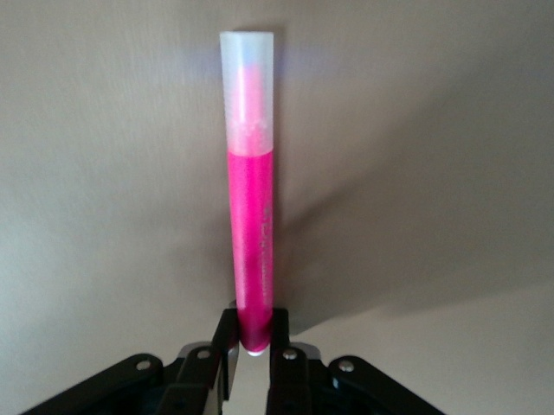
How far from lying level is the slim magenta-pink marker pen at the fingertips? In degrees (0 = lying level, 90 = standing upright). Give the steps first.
Ends: upper (246, 32); lower (256, 354)
Axis, lower to upper (right, down, forward): [0.00, -0.91, -0.41]
Up: [-0.10, 0.48, -0.87]
Result: 4 degrees.
